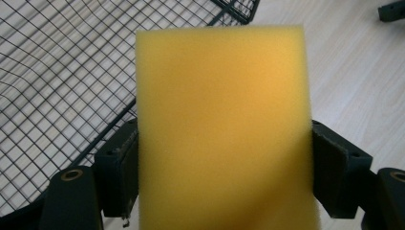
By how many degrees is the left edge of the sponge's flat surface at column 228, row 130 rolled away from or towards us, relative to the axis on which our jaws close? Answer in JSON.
{"direction": "towards", "degrees": 1}

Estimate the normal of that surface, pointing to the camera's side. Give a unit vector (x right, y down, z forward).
(0.02, -0.03, -1.00)

